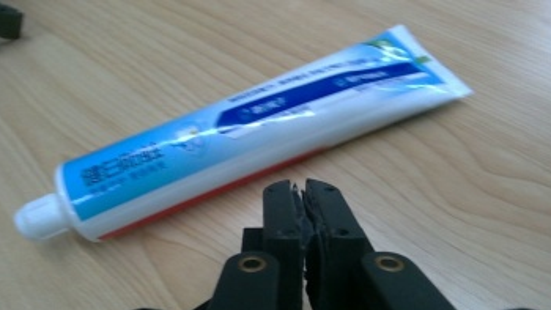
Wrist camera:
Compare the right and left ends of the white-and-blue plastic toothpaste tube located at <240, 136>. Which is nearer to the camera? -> The left end.
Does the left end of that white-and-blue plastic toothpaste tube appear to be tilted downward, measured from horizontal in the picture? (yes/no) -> Yes.
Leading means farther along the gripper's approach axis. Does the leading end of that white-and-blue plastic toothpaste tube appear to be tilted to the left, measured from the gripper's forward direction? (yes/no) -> No.
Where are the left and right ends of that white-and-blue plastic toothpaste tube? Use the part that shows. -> <19, 231> and <457, 45>
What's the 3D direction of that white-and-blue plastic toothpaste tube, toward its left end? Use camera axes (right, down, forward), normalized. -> x=-0.88, y=0.39, z=-0.26
